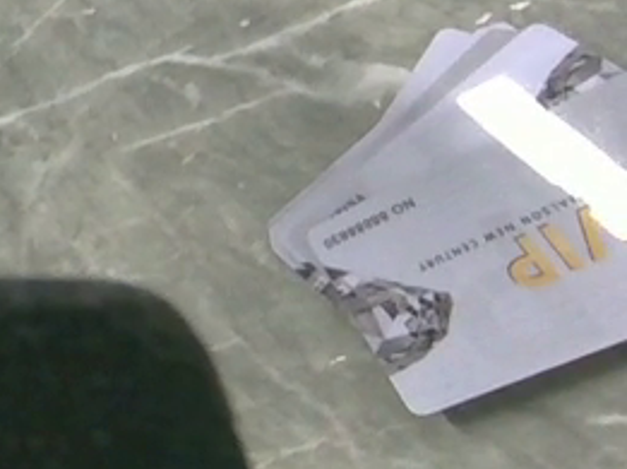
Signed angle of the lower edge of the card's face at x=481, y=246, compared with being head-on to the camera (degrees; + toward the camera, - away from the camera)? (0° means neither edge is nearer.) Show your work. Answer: Normal (right, down, forward): [-0.41, -0.30, -0.86]
Result: 18
